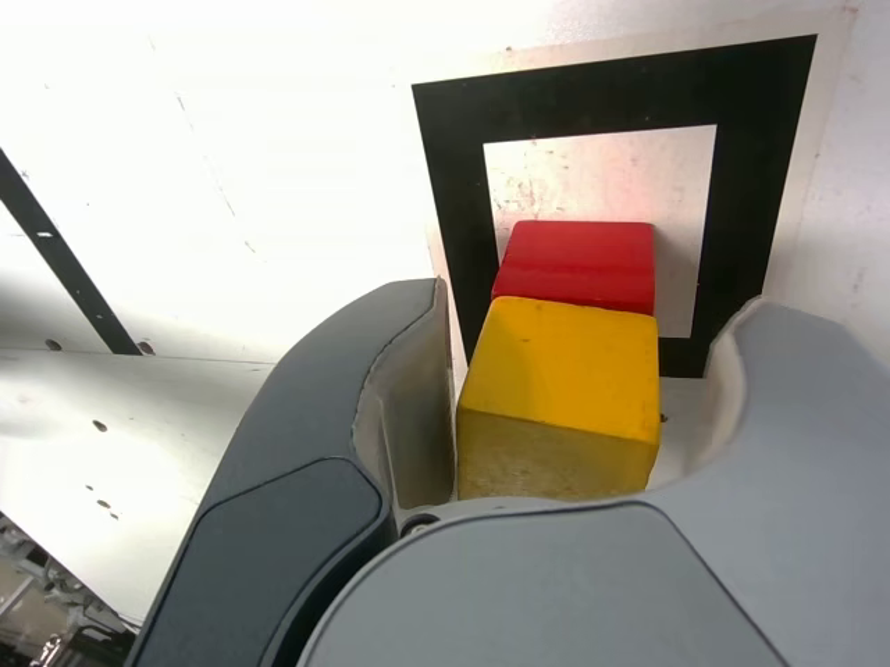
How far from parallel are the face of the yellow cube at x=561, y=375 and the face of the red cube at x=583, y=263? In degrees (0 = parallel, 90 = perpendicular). 3°.
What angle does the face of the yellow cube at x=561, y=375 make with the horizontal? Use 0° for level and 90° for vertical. 87°.
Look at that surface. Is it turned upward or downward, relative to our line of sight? Up.
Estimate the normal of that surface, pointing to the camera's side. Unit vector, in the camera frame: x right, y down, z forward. (-0.09, -0.73, -0.67)
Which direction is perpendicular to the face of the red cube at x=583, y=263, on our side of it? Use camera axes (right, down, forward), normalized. (-0.09, -0.77, -0.63)
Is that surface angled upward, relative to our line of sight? Yes.
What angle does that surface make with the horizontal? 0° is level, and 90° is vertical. 90°.
